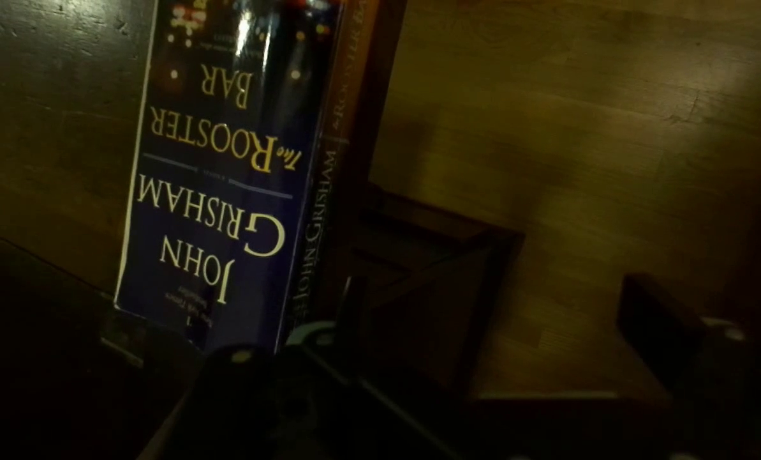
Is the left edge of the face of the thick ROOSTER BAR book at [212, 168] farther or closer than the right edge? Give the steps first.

Normal (right, down, forward): (-0.47, 0.05, -0.88)
Result: farther

